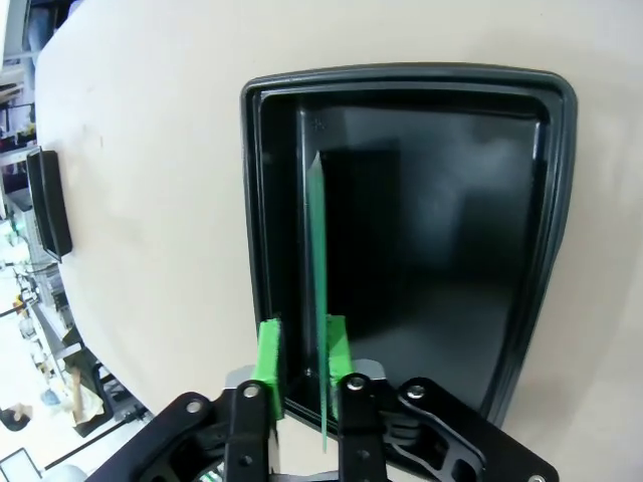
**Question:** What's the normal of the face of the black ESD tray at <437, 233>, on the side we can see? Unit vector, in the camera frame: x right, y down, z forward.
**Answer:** (-0.59, 0.26, -0.76)

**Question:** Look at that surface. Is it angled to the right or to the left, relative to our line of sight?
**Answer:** To the left.

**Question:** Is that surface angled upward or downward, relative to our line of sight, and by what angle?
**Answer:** Downward by 14 deg.

